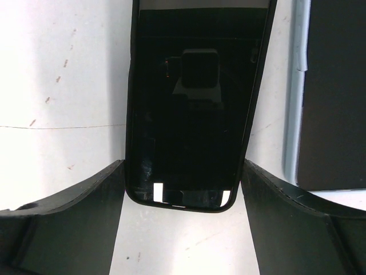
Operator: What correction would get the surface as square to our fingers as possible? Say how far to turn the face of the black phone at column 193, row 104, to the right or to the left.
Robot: 0 degrees
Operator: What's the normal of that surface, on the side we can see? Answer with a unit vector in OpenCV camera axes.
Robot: x=-0.01, y=0.27, z=-0.96
